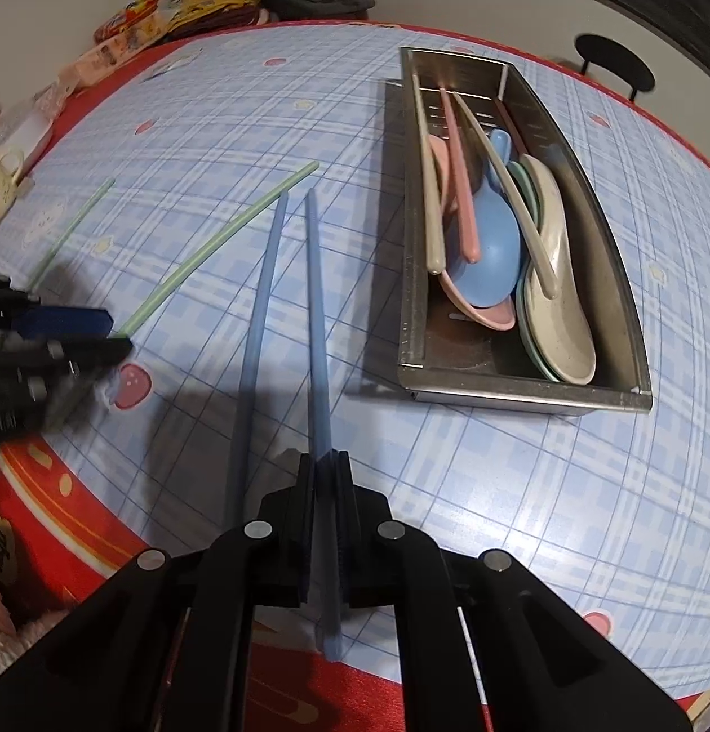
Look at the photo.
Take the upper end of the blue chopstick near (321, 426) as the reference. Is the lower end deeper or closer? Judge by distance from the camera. Closer
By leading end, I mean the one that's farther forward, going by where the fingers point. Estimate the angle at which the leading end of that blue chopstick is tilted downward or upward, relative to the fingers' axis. 56 degrees upward
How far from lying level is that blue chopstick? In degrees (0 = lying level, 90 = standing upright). 1 degree
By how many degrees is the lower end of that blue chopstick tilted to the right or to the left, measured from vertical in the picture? 3 degrees to the right
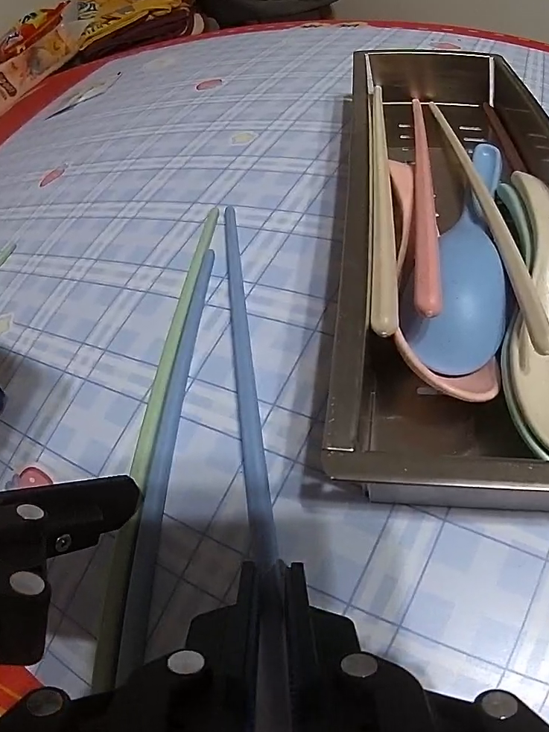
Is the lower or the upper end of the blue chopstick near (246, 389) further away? The upper end
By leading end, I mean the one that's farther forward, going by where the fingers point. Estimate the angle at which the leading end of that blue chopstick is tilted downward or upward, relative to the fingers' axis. 51 degrees upward
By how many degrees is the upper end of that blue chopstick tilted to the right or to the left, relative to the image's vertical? 6 degrees to the left
